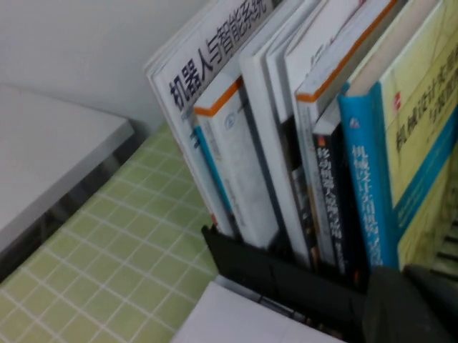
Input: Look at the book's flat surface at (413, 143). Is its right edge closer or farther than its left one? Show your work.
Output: Normal (right, down, forward): (0.74, 0.24, -0.63)
Result: farther
